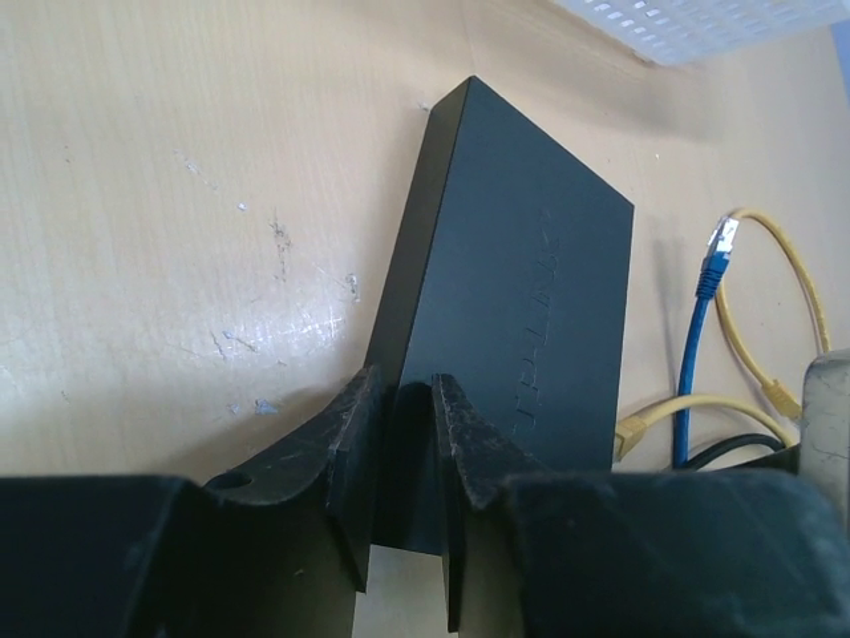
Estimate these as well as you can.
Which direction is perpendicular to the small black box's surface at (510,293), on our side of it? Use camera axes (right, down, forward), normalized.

(0.57, -0.15, -0.81)

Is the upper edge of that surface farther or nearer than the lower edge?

farther

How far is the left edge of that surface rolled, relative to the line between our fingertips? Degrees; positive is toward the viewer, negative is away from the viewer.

35

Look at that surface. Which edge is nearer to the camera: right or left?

the left edge

